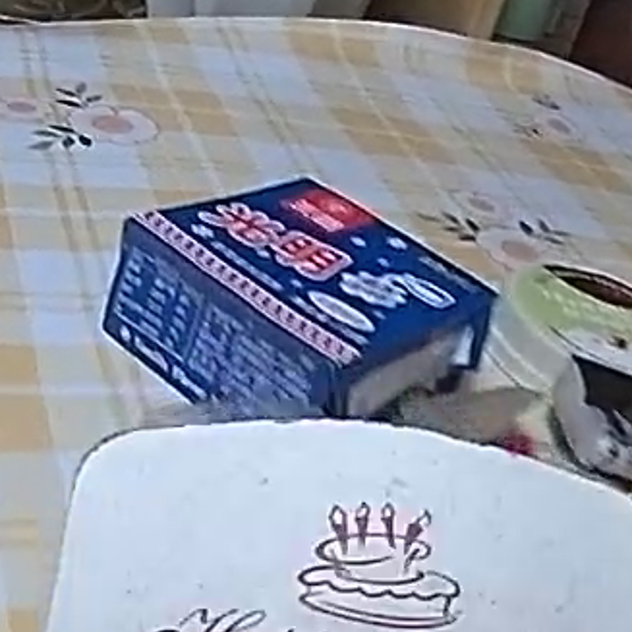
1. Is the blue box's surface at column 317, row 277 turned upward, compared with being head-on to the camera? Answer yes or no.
yes
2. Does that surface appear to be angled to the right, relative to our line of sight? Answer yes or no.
yes
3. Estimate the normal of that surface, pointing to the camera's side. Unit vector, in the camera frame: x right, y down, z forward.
x=0.24, y=-0.84, z=-0.49
